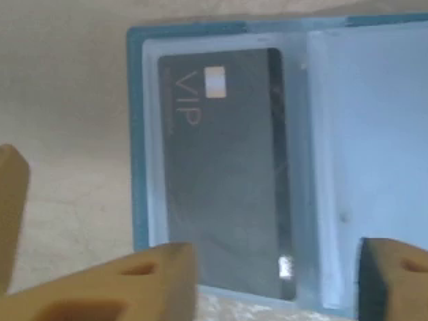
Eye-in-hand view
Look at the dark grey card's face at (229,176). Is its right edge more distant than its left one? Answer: no
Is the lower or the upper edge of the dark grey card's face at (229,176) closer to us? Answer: upper
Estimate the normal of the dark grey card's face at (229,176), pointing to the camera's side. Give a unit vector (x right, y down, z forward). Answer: [-0.60, 0.20, -0.77]
